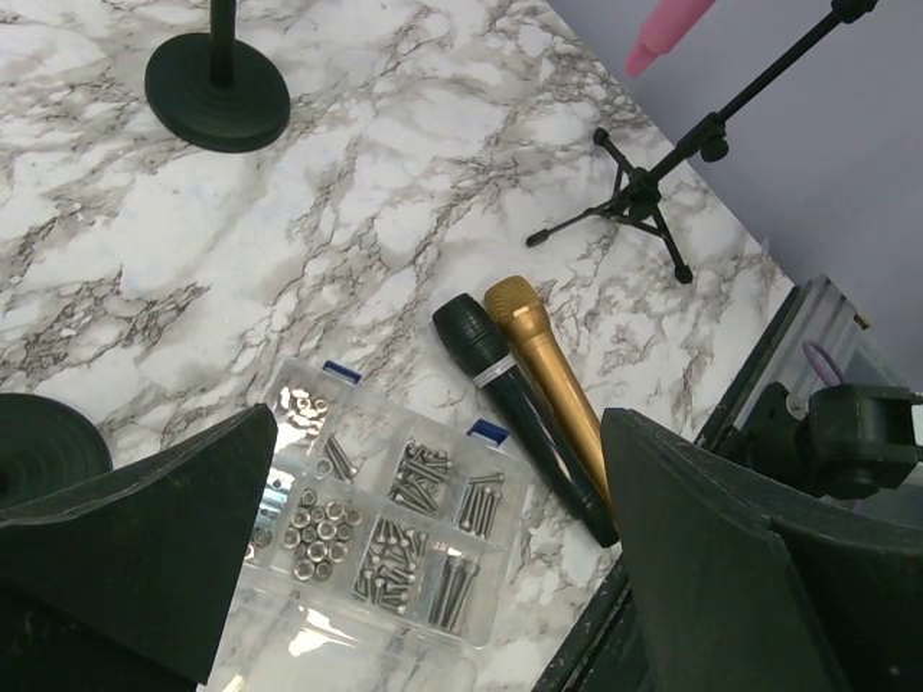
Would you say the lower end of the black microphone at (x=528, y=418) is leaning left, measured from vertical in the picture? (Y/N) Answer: N
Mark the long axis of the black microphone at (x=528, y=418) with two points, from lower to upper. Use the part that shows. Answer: (x=613, y=542) and (x=448, y=302)
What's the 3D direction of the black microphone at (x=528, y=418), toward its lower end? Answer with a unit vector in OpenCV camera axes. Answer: (0.57, 0.82, 0.03)
